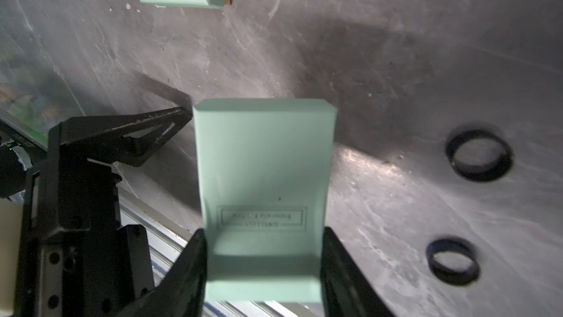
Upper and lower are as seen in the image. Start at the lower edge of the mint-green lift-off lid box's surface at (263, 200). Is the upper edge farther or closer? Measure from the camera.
Closer
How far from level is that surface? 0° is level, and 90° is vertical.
24°
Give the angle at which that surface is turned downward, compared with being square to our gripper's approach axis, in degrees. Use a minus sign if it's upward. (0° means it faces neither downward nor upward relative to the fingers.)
-18
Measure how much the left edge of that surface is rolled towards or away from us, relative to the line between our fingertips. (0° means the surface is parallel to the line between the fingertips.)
Away by 1°
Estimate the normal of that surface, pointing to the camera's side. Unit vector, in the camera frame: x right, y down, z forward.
x=0.08, y=0.32, z=-0.95
